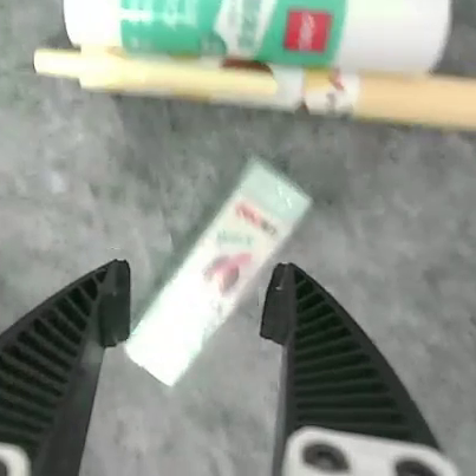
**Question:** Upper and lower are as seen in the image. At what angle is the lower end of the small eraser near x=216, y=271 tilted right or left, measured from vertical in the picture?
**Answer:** 36° left

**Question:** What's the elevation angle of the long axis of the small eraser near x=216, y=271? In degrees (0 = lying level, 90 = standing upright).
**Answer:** 8°

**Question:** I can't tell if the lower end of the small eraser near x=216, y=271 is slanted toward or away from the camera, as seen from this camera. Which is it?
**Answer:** Away

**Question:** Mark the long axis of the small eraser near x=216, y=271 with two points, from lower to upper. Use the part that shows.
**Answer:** x=145, y=370 and x=284, y=176

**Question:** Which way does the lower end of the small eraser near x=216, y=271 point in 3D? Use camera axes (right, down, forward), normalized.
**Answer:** (-0.58, 0.81, 0.12)

